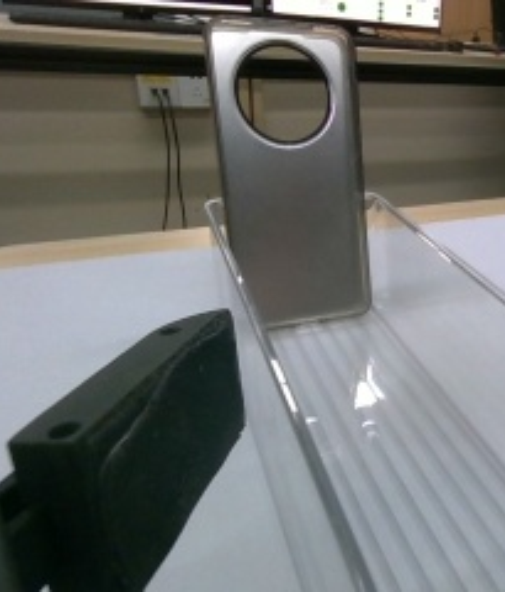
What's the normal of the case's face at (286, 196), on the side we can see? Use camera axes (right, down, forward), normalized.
(0.12, 0.31, -0.94)
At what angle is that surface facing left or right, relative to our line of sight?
right by 10°
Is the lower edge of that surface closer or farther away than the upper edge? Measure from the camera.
farther away
